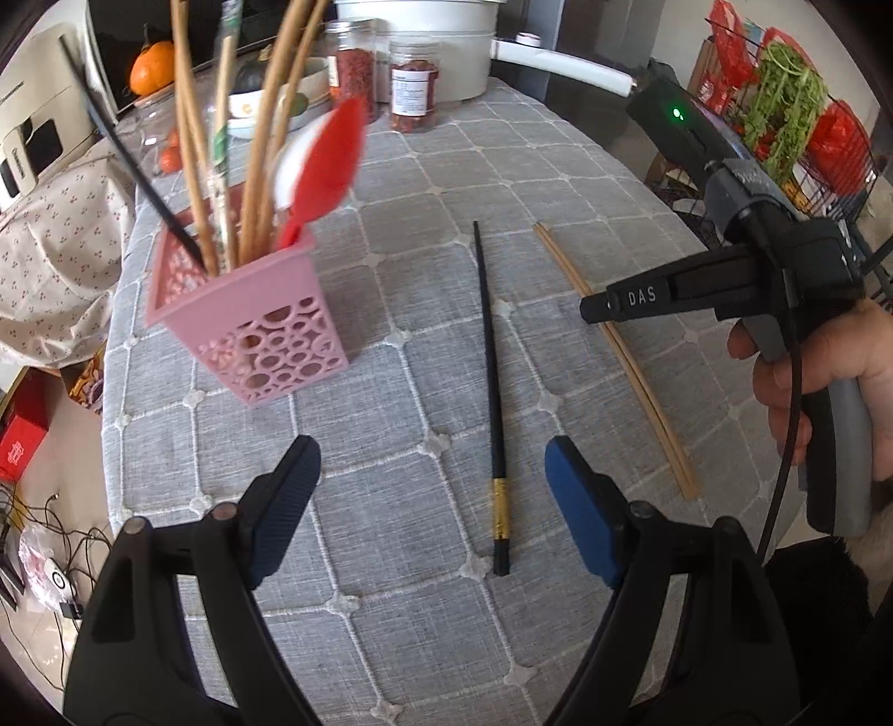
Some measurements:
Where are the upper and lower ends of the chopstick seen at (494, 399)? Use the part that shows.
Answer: (475, 221) and (501, 576)
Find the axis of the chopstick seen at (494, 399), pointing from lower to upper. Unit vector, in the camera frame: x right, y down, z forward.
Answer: x=-0.02, y=-0.88, z=0.47
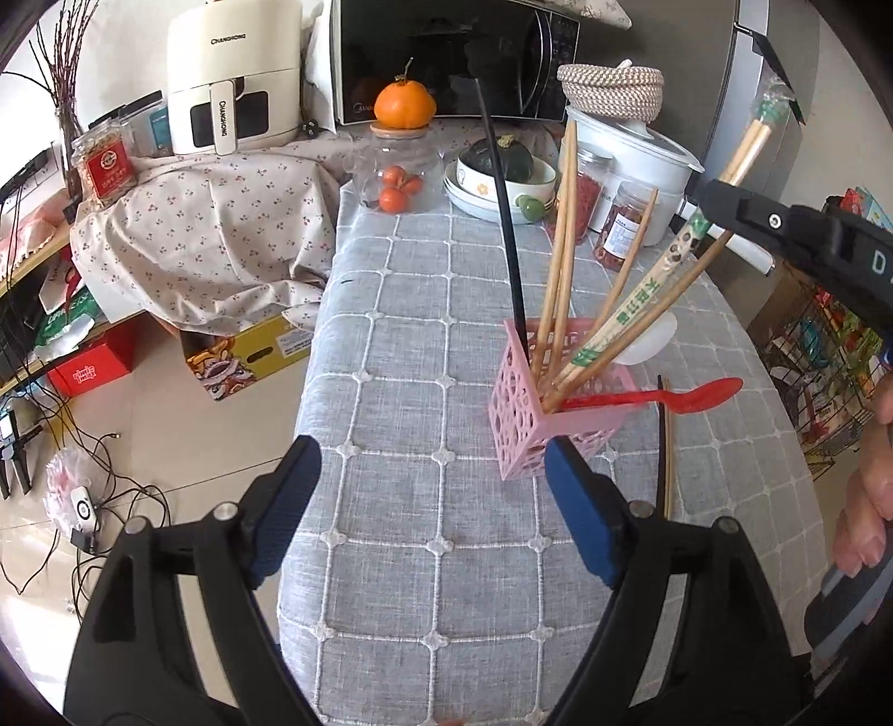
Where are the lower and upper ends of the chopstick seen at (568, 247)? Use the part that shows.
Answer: (553, 374) and (572, 119)
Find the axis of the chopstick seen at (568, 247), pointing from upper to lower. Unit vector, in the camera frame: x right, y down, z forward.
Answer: x=-0.02, y=0.91, z=0.42
